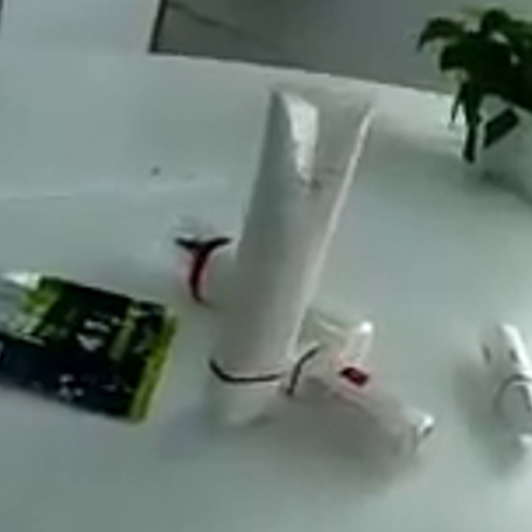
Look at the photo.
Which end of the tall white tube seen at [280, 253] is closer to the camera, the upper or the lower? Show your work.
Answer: Ends: upper [327, 84]; lower [231, 423]
Axis, lower to upper (right, down, forward): x=0.25, y=-0.89, z=-0.38
Result: Upper
